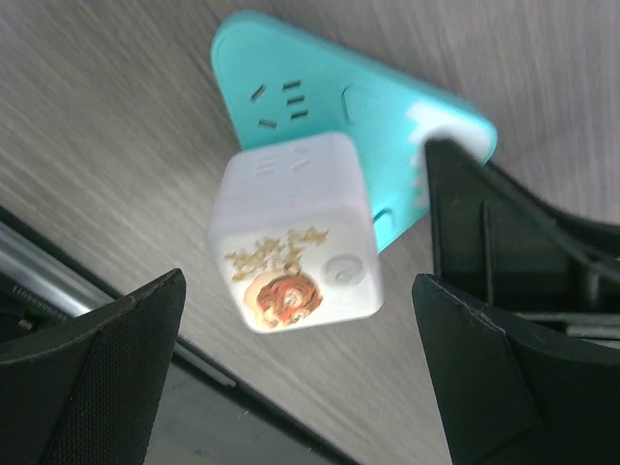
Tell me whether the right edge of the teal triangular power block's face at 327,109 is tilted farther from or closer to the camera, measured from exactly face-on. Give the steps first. Normal (right, down, forward): x=0.13, y=0.52, z=-0.84
Result: farther
